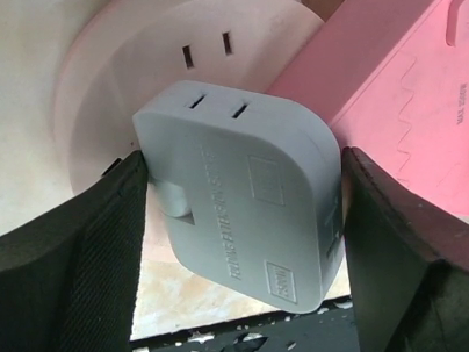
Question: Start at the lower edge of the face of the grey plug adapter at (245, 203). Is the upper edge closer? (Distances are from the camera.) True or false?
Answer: true

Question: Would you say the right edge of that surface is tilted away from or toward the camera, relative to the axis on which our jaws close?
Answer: toward

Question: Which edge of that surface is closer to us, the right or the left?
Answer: right

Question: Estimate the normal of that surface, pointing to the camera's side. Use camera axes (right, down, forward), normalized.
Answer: (-0.47, 0.60, -0.65)

